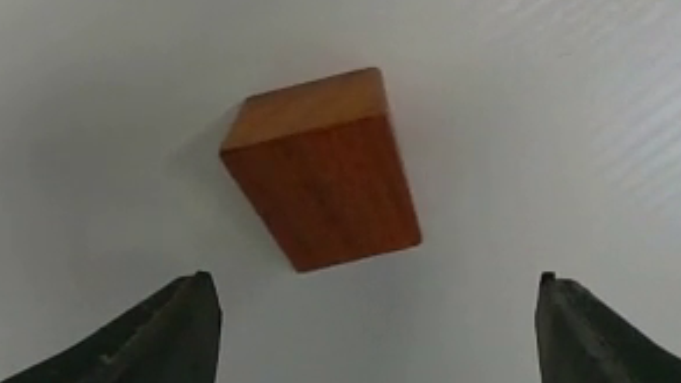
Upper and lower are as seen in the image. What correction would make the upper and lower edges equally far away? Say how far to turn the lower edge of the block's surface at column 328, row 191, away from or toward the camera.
Turn it toward the camera by 52°.

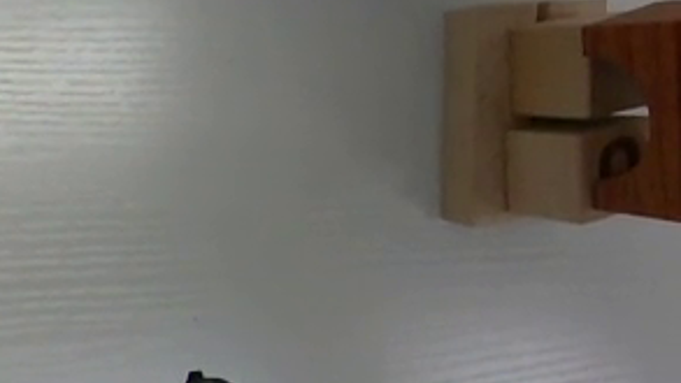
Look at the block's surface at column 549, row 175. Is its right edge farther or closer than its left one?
Closer.

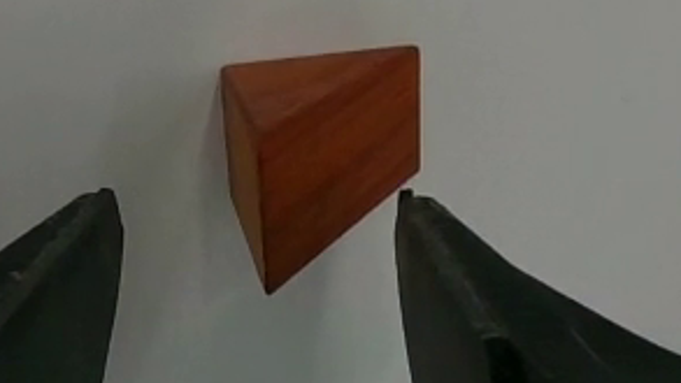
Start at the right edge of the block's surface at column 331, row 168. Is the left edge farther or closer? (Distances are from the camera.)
Closer.

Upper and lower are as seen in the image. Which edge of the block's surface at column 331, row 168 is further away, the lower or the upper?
Lower.

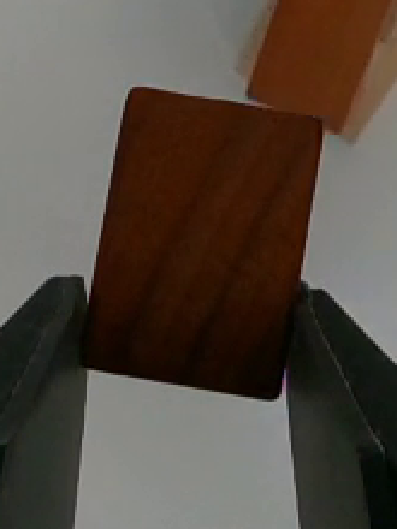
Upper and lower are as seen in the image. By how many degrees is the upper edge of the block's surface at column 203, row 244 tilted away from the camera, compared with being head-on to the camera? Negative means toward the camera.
2

